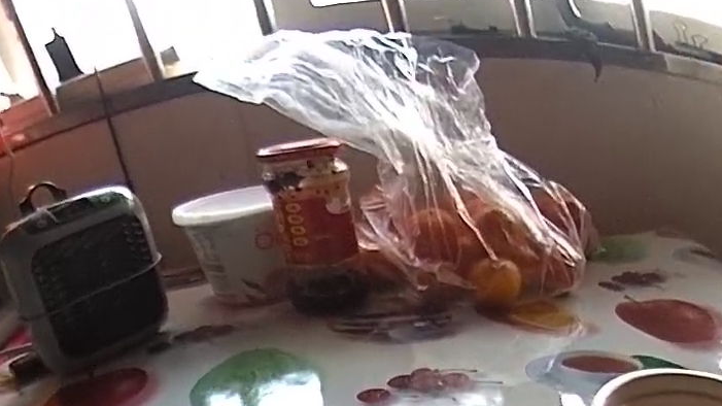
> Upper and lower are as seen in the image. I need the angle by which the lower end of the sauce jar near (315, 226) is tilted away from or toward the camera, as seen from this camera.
Away from the camera by 13 degrees
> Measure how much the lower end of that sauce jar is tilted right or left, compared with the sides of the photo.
Right by 10 degrees
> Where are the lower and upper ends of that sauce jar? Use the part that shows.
(329, 312) and (297, 140)
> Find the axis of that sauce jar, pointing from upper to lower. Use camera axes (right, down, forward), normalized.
[0.11, 0.98, 0.19]
